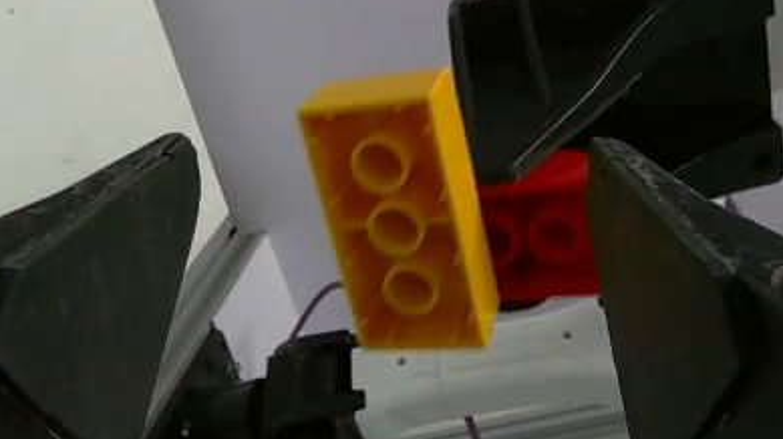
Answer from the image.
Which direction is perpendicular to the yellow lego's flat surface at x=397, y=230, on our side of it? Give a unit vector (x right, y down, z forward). [-0.24, 0.47, -0.85]
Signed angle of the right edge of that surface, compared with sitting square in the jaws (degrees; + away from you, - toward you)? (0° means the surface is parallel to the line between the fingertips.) -11
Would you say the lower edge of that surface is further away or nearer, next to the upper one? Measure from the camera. Further away
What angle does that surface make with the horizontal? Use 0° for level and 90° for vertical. 81°
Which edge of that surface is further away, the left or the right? The left edge
